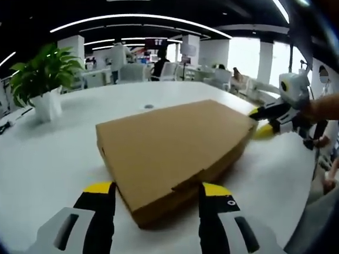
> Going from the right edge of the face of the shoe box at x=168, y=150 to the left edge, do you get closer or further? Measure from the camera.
closer
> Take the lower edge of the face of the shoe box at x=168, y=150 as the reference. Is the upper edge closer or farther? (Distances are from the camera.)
farther
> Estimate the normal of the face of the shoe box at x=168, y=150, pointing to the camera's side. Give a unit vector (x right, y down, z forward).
(0.11, -0.85, -0.52)
